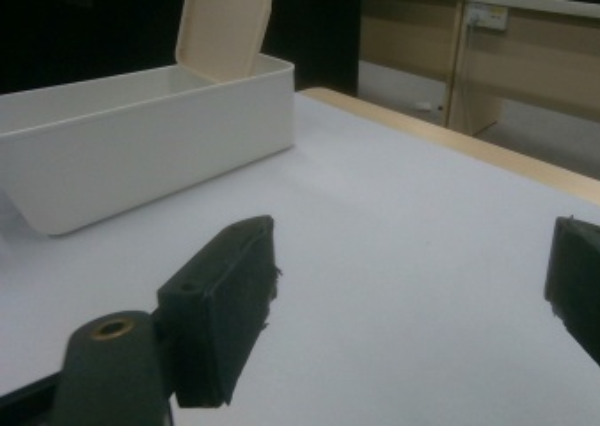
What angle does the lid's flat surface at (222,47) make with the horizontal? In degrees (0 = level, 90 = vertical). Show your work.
Normal (right, down, forward): (-0.52, 0.17, -0.83)
Up: (-0.08, -0.82, -0.57)
Result: 68°
